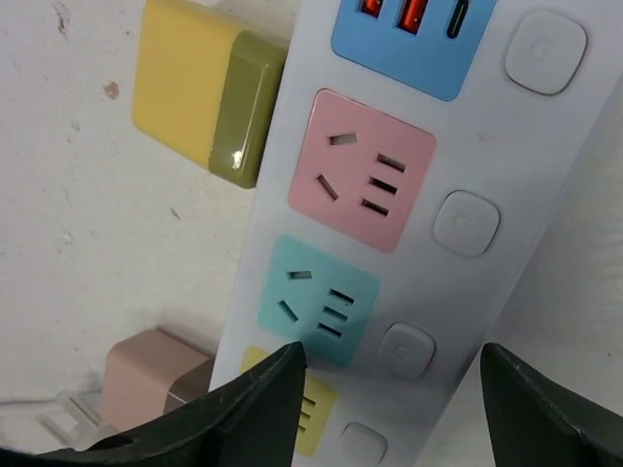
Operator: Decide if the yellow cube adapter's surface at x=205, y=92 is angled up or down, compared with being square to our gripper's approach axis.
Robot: up
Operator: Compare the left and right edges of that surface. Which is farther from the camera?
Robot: the left edge
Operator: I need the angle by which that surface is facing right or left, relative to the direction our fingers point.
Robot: 22 degrees left
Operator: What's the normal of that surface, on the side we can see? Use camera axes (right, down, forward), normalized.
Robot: (-0.49, 0.27, -0.83)
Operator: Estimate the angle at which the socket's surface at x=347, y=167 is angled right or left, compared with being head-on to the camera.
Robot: 21 degrees left
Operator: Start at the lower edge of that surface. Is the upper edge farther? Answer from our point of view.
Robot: no
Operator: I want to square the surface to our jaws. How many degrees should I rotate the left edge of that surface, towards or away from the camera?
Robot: turn it 15 degrees towards the camera
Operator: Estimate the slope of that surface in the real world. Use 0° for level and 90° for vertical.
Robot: 0 degrees
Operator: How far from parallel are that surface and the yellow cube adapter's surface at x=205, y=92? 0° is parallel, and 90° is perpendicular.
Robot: 4 degrees
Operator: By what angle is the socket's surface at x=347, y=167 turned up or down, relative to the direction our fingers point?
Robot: 27 degrees up
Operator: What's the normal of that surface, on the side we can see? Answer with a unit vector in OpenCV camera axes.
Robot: (-0.42, 0.26, -0.87)
